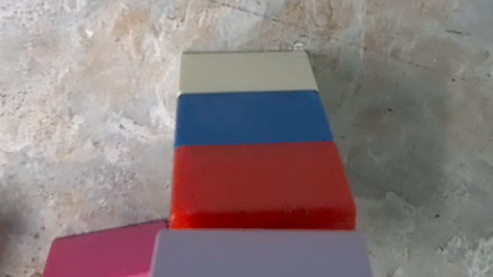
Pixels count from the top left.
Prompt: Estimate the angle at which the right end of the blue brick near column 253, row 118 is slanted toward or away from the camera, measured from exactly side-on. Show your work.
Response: Ends: right column 331, row 115; left column 175, row 121
Axis, left to right (right, down, forward): x=1.00, y=-0.04, z=0.05
Result: 4° away

